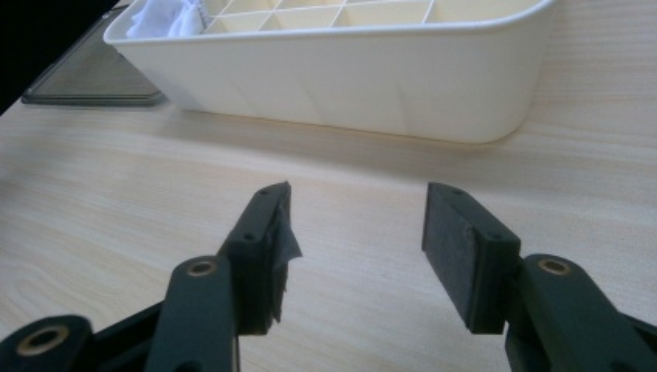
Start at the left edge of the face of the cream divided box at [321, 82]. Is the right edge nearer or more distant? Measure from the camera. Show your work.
Normal (right, down, forward): (-0.36, 0.88, -0.31)
Result: nearer
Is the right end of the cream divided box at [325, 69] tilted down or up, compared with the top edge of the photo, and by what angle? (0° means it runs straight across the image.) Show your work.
Ends: right [539, 77]; left [108, 63]
Result: down by 2 degrees
